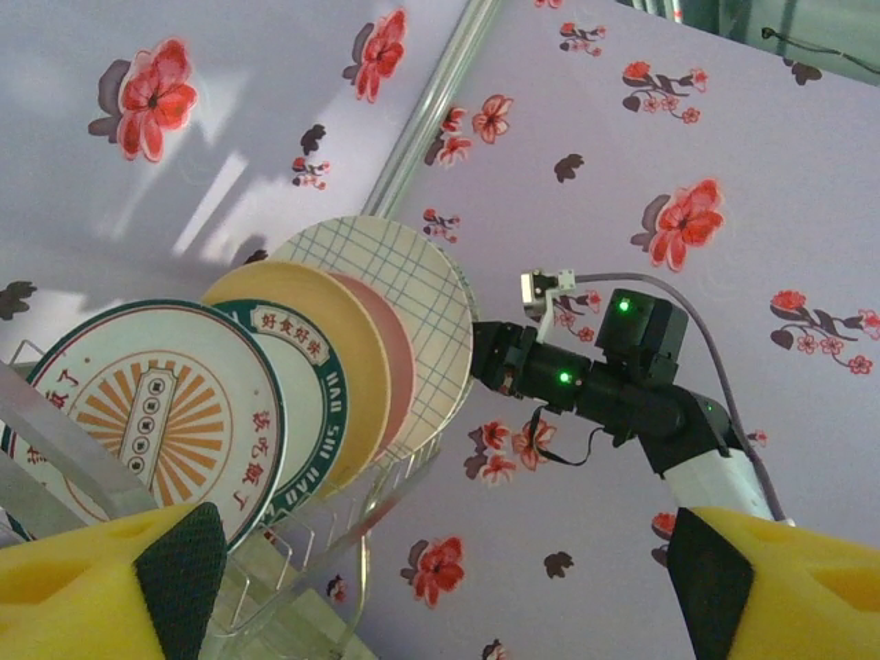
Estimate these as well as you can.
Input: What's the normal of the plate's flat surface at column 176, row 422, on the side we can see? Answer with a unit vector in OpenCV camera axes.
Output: [-0.05, -0.25, -0.97]
